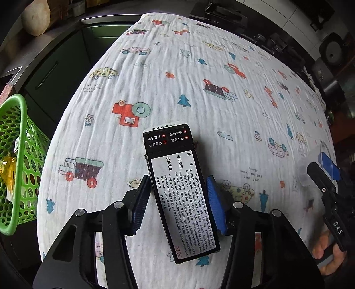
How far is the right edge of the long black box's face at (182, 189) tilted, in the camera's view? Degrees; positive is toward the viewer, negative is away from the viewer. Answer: -8
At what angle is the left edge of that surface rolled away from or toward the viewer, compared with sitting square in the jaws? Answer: 6 deg toward
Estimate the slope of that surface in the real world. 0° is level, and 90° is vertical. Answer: 6 deg
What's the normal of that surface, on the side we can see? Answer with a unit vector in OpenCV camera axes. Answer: (0.10, -0.26, -0.96)
